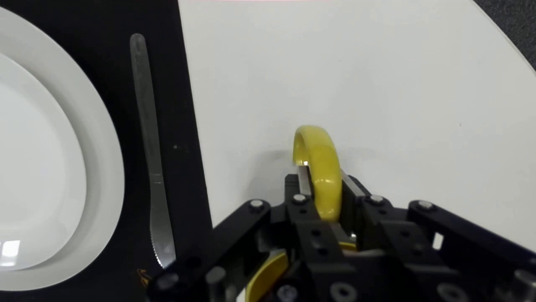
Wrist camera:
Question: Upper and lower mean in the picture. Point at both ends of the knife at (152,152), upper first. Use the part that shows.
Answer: (137,33) and (165,268)

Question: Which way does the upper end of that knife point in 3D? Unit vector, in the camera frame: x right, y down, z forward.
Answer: [-0.01, -0.97, -0.26]

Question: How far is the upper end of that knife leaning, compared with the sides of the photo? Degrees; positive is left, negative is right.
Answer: 7

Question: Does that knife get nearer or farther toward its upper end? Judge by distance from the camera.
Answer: nearer

